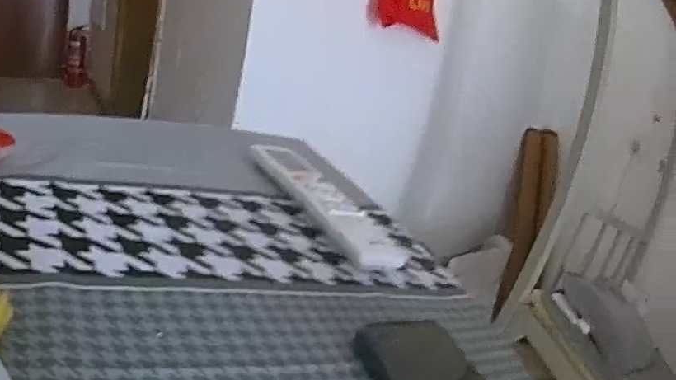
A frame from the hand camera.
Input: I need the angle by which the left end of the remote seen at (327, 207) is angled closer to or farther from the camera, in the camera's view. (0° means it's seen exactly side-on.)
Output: 45 deg farther from the camera
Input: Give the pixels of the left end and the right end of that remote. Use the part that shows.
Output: (252, 144) and (398, 275)
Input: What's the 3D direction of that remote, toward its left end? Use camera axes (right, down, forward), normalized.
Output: [-0.58, -0.44, 0.68]
